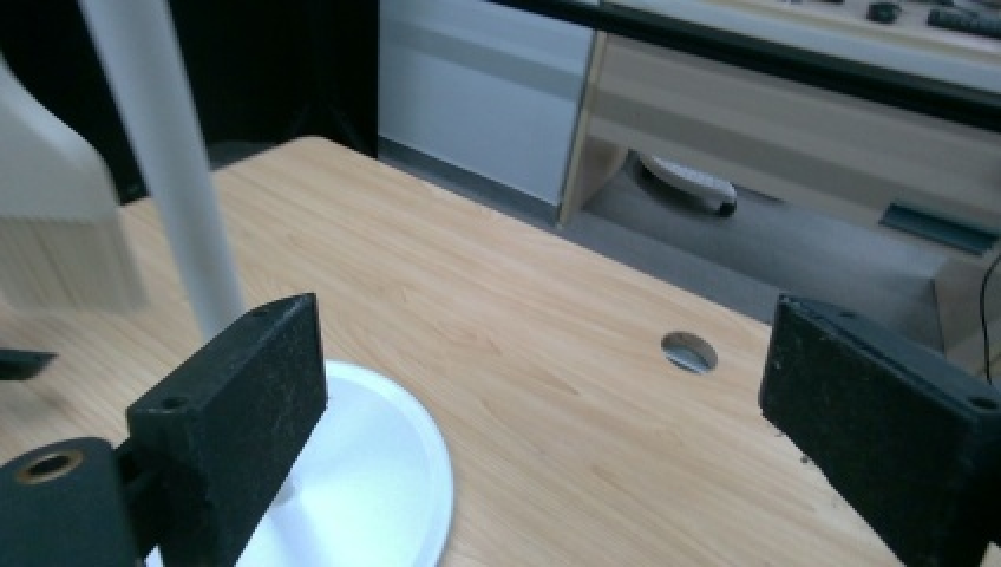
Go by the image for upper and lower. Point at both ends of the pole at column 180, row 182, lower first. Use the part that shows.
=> column 229, row 333 and column 120, row 1
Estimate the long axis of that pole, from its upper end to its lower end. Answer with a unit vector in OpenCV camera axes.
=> (-0.10, 0.77, 0.63)
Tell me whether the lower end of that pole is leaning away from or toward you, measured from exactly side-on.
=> Away
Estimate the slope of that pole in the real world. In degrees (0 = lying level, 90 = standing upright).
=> 88°
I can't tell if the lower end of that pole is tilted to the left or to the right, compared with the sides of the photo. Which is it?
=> Right
